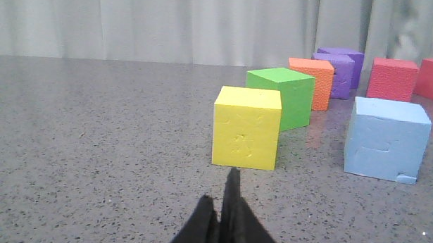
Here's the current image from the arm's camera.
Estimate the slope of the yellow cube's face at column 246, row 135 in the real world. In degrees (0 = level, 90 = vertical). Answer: 90 deg.
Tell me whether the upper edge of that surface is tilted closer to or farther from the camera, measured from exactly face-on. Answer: Closer.
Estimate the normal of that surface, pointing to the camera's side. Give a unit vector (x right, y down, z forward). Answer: x=-0.15, y=0.36, z=-0.92
